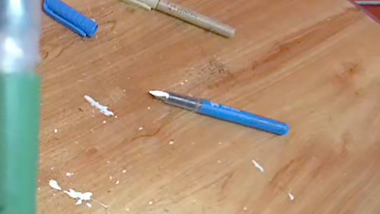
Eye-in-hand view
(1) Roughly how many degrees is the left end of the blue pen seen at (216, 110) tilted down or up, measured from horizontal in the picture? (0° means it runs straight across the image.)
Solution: Up by 15 degrees
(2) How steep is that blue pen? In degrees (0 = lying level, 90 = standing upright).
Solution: 2 degrees
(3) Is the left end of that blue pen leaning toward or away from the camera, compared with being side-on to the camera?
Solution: Toward the camera
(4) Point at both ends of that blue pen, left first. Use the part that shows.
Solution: (149, 92) and (289, 130)
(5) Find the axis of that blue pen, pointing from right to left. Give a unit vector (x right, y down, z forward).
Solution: x=-0.93, y=-0.27, z=-0.26
